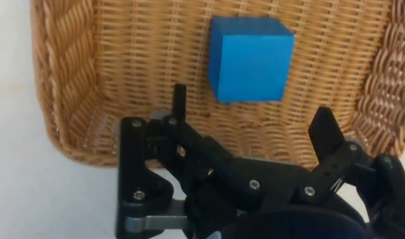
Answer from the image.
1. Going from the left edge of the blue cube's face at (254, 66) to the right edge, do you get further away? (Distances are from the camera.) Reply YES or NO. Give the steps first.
Normal (right, down, forward): x=0.09, y=0.52, z=-0.85
Result: YES
